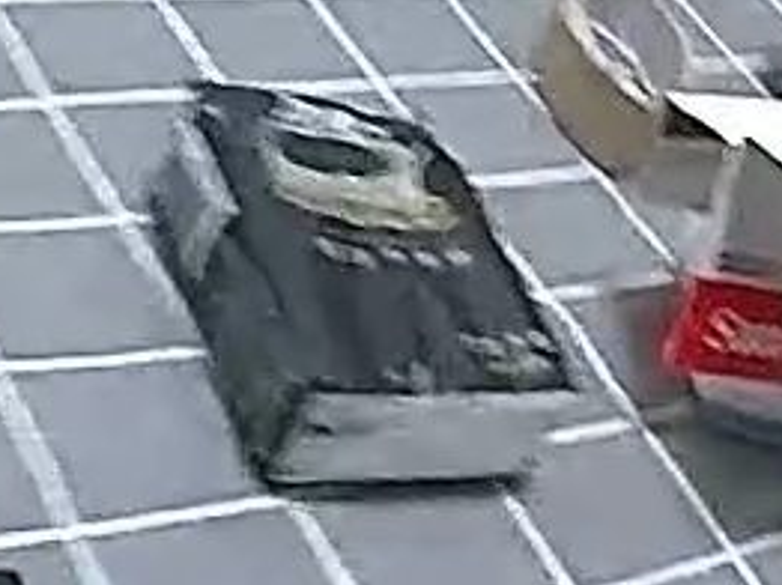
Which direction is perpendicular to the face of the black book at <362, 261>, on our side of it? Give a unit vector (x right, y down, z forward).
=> x=0.40, y=-0.66, z=-0.63
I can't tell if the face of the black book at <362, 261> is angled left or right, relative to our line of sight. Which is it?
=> Right.
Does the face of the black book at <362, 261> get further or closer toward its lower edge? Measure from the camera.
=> Closer.
